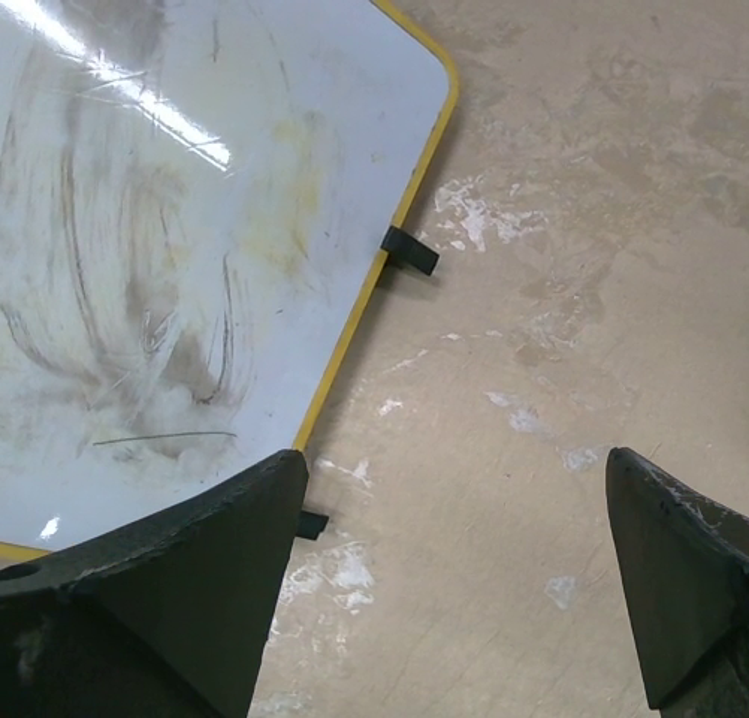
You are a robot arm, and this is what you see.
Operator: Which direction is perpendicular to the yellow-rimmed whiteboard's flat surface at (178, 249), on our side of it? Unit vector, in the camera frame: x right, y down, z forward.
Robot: [0.38, 0.07, -0.92]
